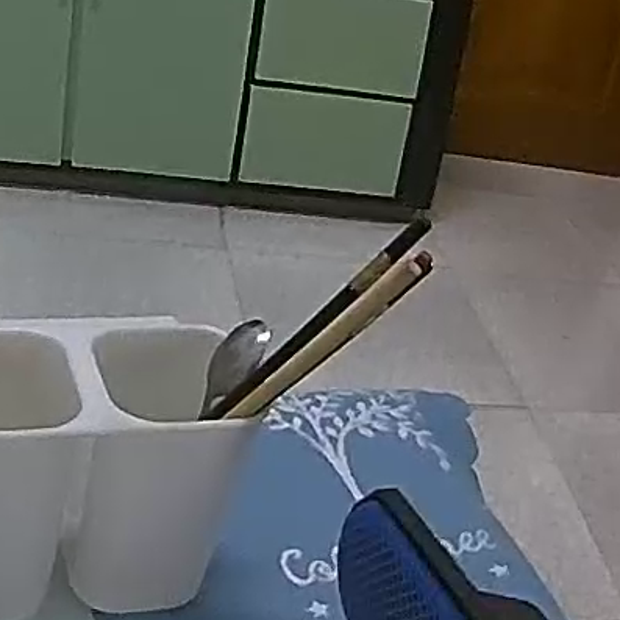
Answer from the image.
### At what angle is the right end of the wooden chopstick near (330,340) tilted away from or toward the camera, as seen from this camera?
30° toward

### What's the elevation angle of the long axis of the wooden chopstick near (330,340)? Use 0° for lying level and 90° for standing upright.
60°

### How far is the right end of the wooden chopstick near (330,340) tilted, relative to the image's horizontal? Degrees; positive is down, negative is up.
-40

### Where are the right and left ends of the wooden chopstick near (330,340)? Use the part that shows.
(428,255) and (228,422)

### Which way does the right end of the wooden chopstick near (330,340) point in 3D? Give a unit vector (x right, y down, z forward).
[0.66, -0.57, -0.49]

